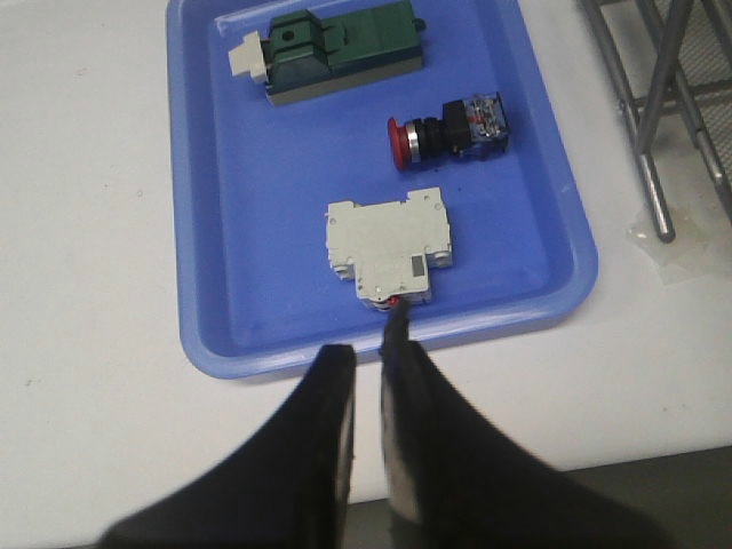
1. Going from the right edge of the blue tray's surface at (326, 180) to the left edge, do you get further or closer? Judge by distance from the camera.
Further
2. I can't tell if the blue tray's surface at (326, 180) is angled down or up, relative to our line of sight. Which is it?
Up
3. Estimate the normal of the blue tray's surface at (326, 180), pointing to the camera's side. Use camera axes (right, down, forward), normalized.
(-0.16, -0.26, -0.95)
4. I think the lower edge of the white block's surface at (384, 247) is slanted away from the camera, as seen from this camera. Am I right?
No
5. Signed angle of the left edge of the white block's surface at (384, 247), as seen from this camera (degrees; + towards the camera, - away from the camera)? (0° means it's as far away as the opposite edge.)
-7
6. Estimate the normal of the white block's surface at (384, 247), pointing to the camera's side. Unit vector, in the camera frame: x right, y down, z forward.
(-0.15, -0.26, -0.95)
